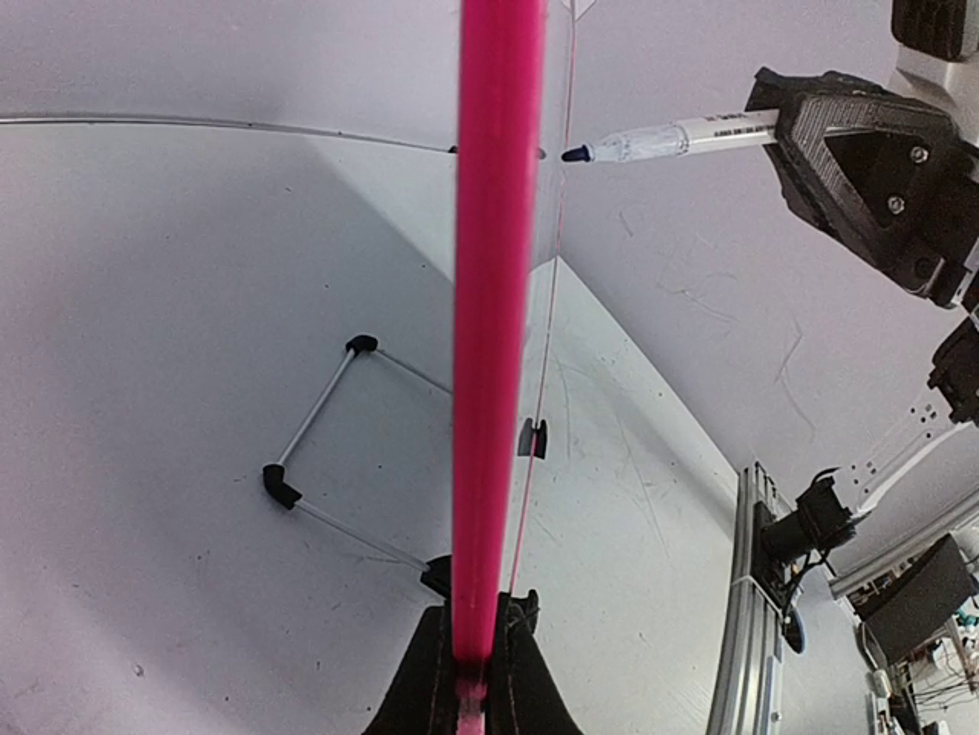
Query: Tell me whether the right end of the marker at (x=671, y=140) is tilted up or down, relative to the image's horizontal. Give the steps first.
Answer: Ends: right (x=780, y=125); left (x=563, y=160)
Result: Up
